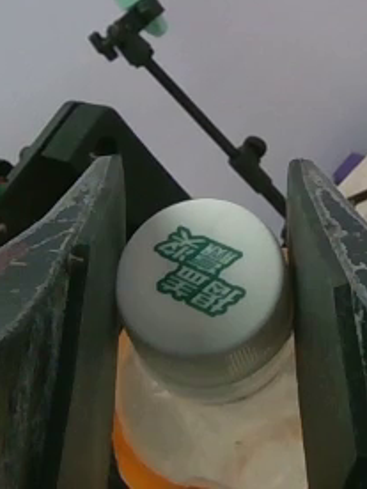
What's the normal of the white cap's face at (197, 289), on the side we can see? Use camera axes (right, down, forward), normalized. [-0.15, -0.36, -0.92]
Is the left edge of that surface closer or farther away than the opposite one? Farther away
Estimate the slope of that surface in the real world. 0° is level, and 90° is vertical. 46°
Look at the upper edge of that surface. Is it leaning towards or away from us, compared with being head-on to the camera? Away from us
